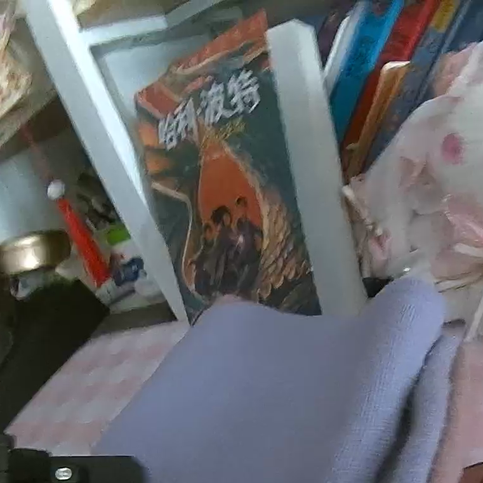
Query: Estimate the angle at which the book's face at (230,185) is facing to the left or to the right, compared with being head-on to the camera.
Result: 50 degrees to the left
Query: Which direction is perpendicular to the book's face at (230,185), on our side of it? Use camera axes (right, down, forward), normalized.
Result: x=-0.74, y=0.23, z=-0.64
